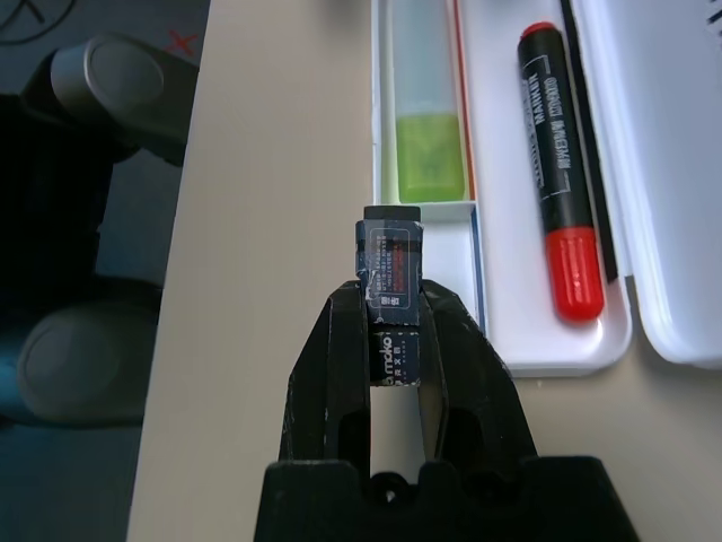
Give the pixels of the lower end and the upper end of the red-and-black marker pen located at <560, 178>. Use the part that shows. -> <582, 322> and <536, 23>
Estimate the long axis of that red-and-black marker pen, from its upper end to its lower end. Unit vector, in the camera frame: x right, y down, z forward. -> [0.02, 0.97, -0.25]
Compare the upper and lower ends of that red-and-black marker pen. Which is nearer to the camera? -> the lower end
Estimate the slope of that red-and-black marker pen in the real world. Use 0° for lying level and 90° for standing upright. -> 2 degrees
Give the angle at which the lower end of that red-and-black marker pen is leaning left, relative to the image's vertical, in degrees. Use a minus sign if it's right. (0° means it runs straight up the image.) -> -9
